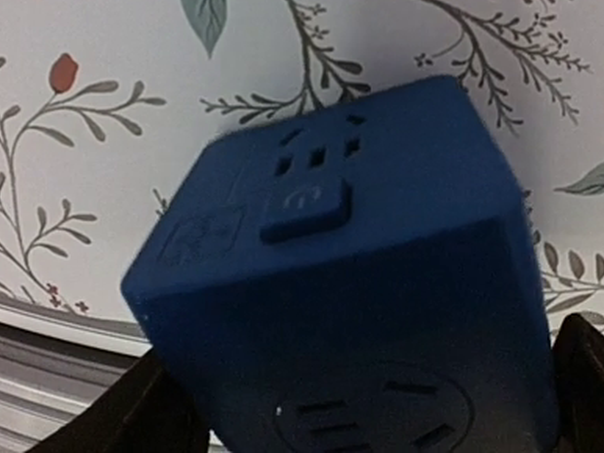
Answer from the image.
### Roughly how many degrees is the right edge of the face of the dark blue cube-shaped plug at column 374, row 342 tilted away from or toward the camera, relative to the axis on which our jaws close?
0 degrees

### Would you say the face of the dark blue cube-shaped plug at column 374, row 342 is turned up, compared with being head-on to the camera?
no

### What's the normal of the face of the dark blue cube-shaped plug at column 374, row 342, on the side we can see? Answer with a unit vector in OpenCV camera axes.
[-0.12, 0.51, -0.85]

